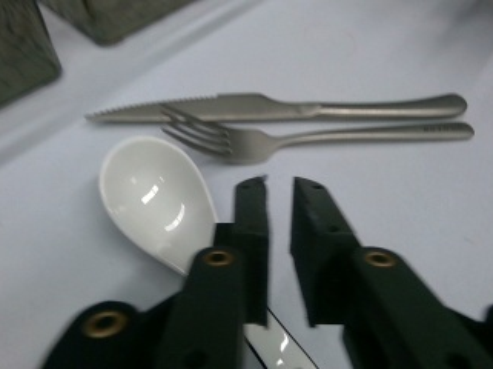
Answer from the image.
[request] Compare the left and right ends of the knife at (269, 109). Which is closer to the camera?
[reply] left
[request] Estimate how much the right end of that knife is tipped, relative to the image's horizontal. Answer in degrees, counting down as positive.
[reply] 0
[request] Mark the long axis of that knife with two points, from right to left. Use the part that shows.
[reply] (465, 110) and (85, 110)
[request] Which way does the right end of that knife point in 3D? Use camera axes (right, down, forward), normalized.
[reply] [0.99, -0.04, 0.17]
